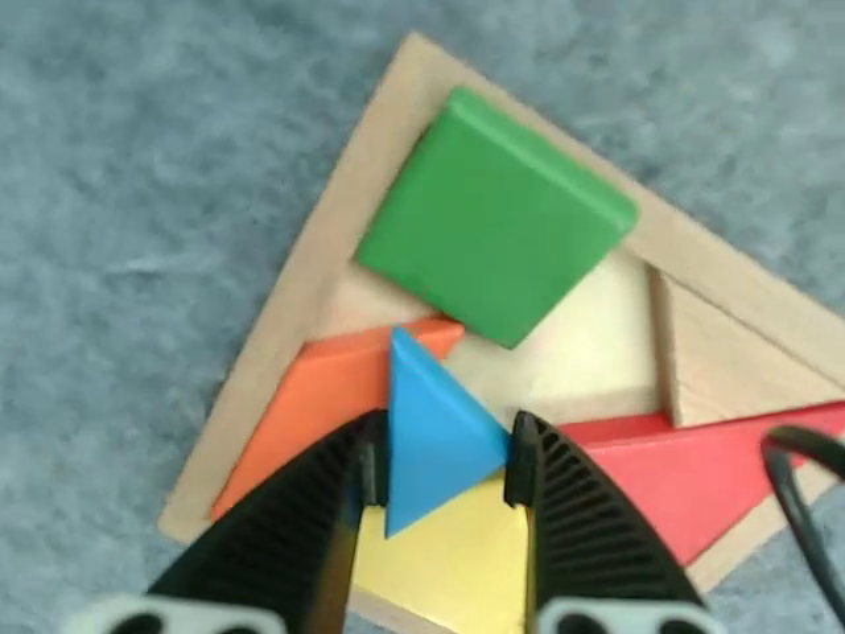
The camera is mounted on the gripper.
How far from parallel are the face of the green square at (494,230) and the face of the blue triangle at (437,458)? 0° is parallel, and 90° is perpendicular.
21°.

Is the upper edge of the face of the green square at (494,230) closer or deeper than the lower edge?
Closer.

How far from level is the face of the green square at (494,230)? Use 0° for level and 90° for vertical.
15°.

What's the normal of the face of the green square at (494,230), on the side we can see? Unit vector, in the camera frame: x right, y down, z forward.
[-0.15, 0.63, -0.76]

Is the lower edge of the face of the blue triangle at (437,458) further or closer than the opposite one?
Further.

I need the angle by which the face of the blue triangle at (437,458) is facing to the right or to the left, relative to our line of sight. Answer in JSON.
{"direction": "left", "degrees": 2}

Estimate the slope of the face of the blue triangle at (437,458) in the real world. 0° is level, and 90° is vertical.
8°.

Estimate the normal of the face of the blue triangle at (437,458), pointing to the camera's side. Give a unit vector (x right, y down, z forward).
[-0.06, 0.33, -0.94]

